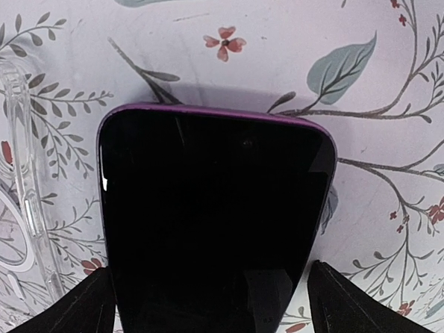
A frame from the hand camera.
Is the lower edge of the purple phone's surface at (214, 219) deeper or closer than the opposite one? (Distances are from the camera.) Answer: deeper
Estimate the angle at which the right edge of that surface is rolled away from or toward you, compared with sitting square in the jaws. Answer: toward by 1°
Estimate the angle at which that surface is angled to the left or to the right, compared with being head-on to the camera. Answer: 0°
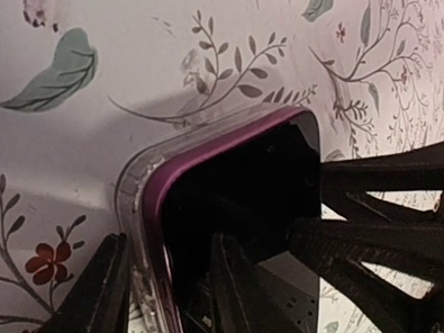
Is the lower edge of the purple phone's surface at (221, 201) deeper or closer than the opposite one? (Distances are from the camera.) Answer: deeper
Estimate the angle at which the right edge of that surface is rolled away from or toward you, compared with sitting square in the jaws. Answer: away by 36°
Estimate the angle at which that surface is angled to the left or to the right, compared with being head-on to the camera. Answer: right by 45°
